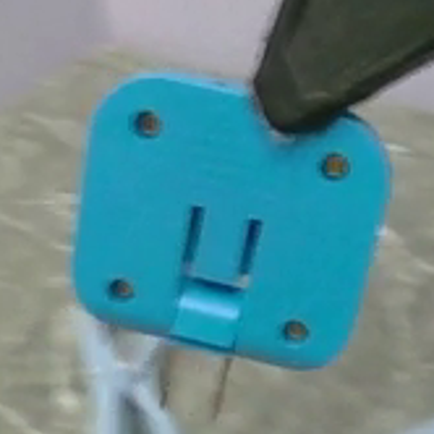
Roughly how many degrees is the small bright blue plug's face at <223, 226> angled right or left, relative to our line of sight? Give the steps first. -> Normal (right, down, forward): x=-0.15, y=0.17, z=-0.97
Result: left by 8°
